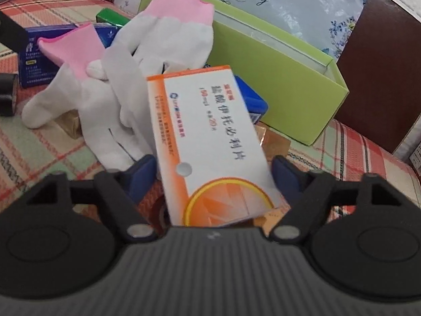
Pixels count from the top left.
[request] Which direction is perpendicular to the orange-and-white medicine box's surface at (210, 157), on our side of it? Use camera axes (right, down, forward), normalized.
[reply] (0.00, -0.37, -0.93)
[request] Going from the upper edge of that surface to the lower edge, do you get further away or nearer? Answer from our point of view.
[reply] nearer
